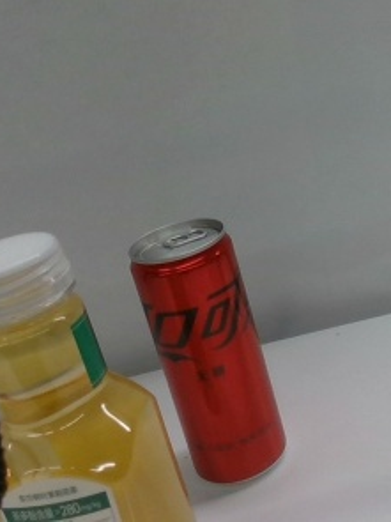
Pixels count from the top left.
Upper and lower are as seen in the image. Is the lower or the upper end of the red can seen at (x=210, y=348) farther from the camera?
Lower
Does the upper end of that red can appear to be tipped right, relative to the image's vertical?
No
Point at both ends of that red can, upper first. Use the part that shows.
(x=173, y=224) and (x=248, y=478)
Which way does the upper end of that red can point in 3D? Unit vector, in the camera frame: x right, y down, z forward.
x=-0.26, y=-0.89, z=-0.38
